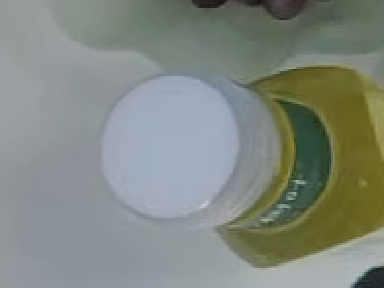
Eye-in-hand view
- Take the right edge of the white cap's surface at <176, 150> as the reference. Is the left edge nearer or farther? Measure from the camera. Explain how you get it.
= Normal (right, down, forward): (-0.46, -0.07, -0.89)
Result: farther
